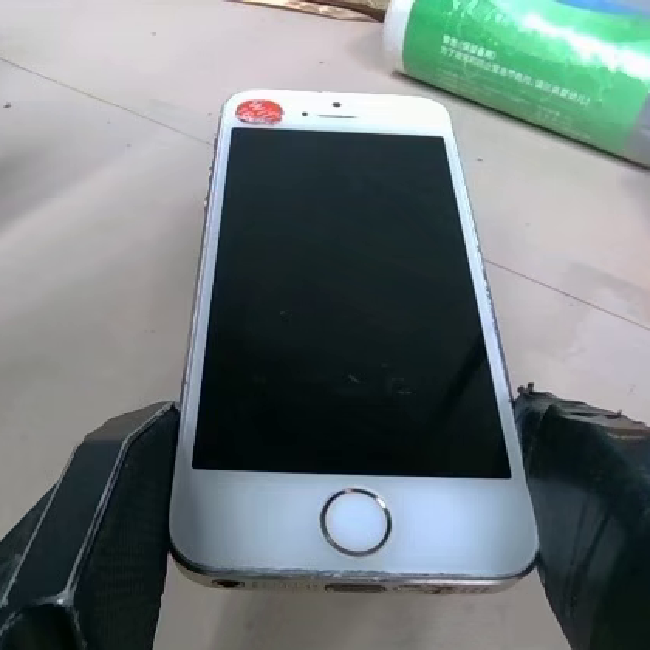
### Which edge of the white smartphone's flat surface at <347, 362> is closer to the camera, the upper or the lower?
the lower edge

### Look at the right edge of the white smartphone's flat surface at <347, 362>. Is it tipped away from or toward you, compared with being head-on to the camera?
away from me

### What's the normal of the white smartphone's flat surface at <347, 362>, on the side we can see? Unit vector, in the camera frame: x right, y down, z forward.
[0.10, -0.64, -0.76]

